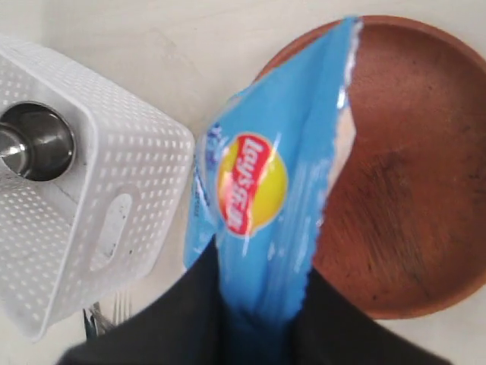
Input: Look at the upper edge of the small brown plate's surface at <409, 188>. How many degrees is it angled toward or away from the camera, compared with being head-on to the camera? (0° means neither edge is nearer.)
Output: Toward the camera by 5°
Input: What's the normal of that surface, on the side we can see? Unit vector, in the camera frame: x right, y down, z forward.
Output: (-0.52, 0.07, -0.85)
